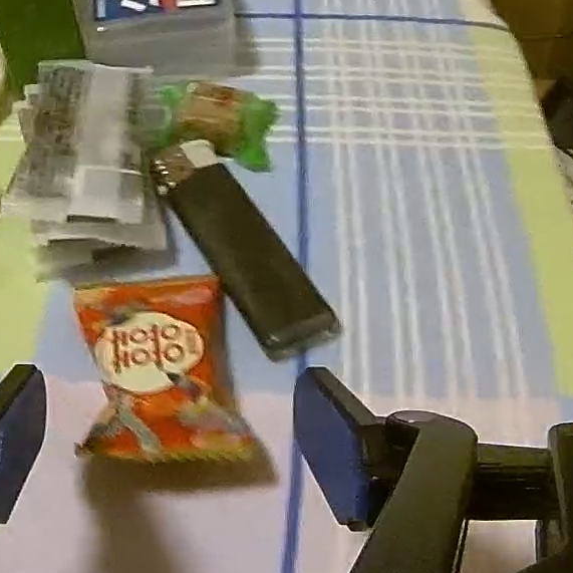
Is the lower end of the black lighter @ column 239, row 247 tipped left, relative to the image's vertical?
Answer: no
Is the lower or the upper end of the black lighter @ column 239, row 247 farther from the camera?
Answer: the upper end
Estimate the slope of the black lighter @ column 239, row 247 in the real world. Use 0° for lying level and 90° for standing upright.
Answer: 1°
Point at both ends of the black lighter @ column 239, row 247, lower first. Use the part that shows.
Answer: column 312, row 352 and column 165, row 143
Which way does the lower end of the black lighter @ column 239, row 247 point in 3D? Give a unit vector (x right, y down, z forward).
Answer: [0.51, 0.71, -0.49]
